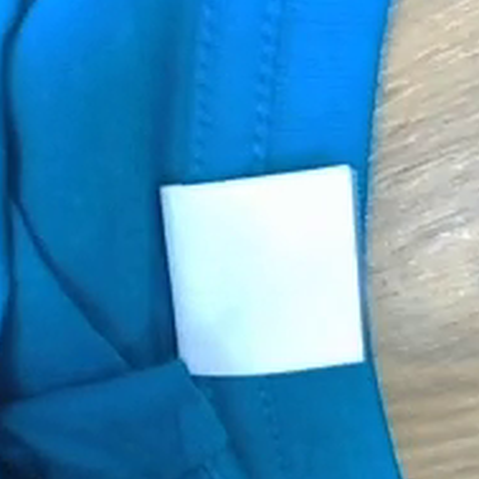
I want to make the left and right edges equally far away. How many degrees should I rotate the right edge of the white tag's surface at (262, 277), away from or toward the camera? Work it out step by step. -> Normal (right, down, forward): [0.03, 0.21, -0.98]
Result: Turn it toward the camera by 3 degrees.
